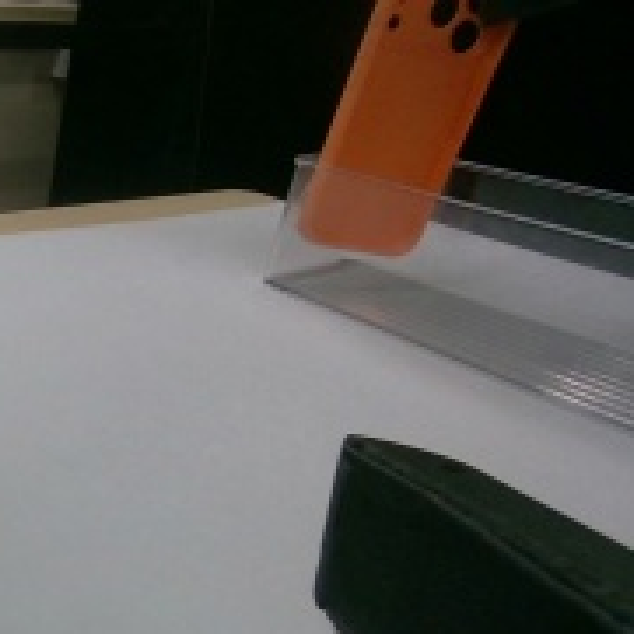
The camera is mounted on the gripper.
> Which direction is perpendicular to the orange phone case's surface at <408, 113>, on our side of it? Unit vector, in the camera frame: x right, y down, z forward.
x=0.36, y=0.21, z=-0.91
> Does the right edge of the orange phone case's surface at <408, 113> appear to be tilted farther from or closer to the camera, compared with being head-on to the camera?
farther from the camera
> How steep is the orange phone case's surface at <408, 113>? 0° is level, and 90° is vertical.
77 degrees
